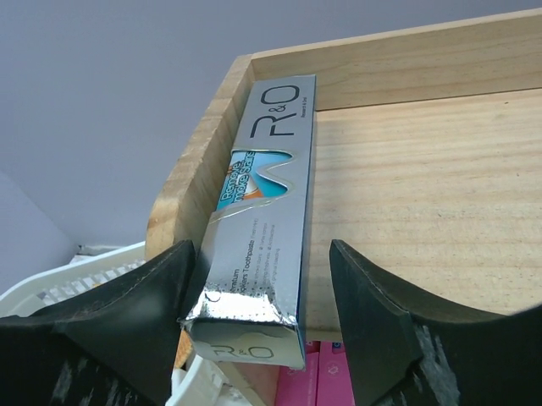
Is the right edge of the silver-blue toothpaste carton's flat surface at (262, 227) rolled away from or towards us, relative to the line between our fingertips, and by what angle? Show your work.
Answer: Normal (right, down, forward): x=-0.17, y=-0.71, z=-0.69
Line between the fingertips: x=1.00, y=-0.01, z=-0.01
Result: 9° towards
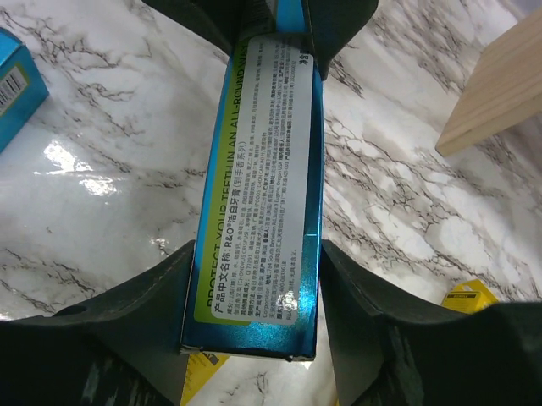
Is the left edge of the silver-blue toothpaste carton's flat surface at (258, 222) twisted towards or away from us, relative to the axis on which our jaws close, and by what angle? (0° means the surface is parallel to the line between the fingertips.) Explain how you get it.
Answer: Normal (right, down, forward): x=-0.07, y=-0.30, z=-0.95
Line between the fingertips: x=1.00, y=-0.01, z=-0.01
Result: 3° away
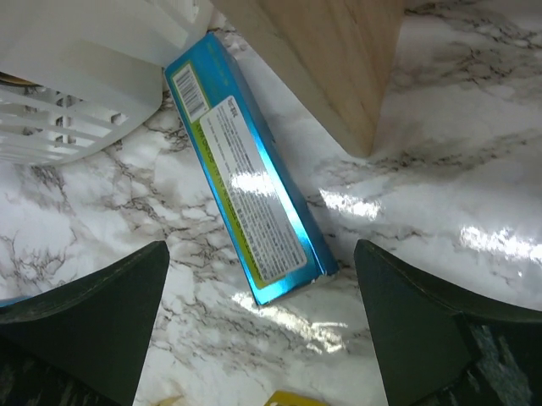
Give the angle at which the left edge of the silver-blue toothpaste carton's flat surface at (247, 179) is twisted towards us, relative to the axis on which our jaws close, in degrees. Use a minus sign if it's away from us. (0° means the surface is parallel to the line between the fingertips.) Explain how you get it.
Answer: Normal (right, down, forward): x=-0.43, y=-0.12, z=-0.89
Line between the fingertips: x=1.00, y=-0.01, z=-0.01
Result: -25
